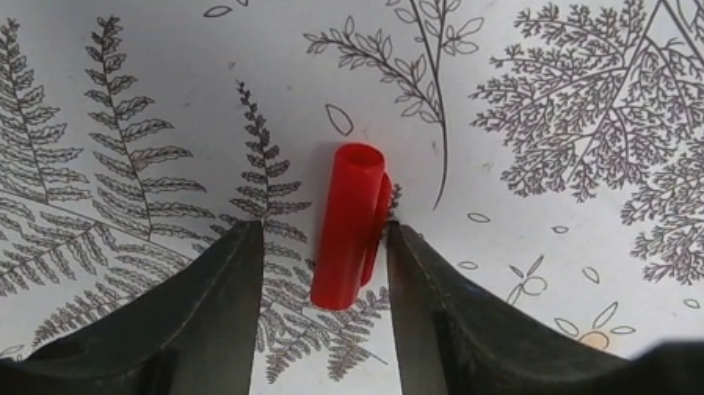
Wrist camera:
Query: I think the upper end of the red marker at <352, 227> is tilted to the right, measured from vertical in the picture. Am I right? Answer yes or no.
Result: yes
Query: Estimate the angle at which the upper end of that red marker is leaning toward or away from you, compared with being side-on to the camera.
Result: toward me by 38°
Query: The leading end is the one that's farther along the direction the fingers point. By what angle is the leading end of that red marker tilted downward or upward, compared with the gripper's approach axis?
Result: upward by 72°
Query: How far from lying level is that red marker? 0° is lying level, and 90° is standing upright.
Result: 1°
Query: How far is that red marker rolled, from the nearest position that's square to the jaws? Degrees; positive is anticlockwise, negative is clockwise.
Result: -9
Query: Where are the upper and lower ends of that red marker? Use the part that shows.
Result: <369, 145> and <334, 310>
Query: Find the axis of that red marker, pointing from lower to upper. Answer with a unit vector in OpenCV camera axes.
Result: [0.17, -0.81, -0.56]
